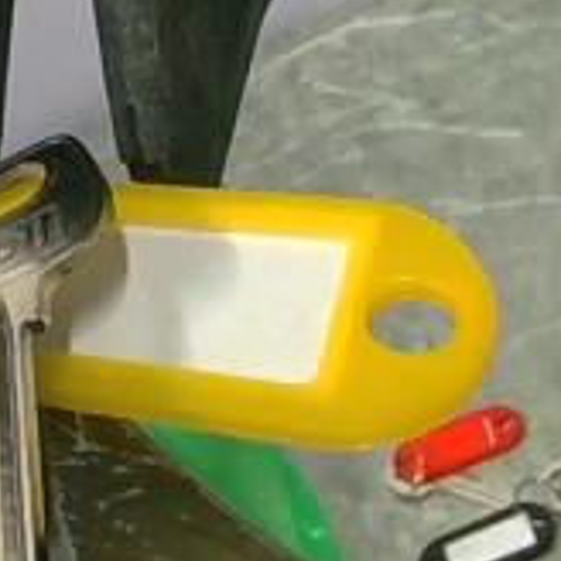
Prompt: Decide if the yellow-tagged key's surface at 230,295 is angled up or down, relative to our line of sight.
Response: Up.

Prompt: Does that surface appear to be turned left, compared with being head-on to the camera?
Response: Yes.

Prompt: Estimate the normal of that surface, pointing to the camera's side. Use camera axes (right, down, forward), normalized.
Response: x=-0.25, y=-0.52, z=-0.82

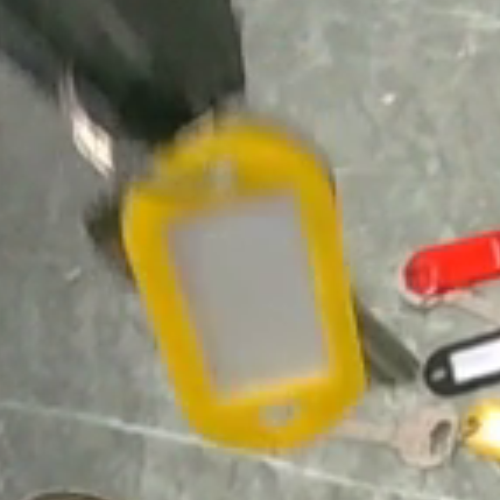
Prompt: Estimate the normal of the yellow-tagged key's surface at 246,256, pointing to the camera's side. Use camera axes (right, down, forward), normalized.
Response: x=0.03, y=0.42, z=-0.91

